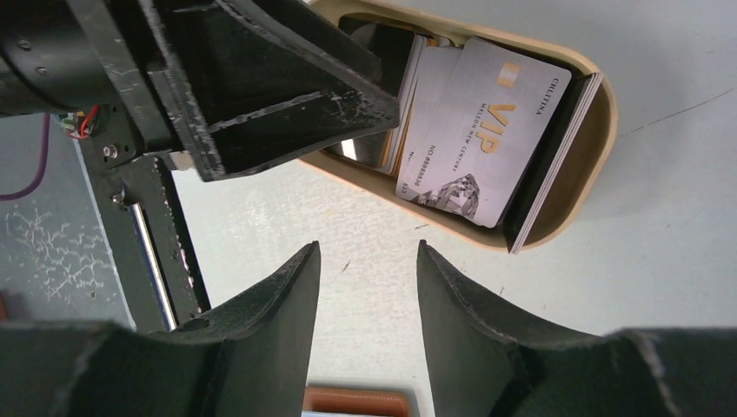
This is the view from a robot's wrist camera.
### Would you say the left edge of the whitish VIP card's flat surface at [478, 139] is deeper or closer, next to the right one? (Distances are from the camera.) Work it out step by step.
Normal (right, down, forward): (-0.46, 0.16, -0.87)
Result: Deeper.

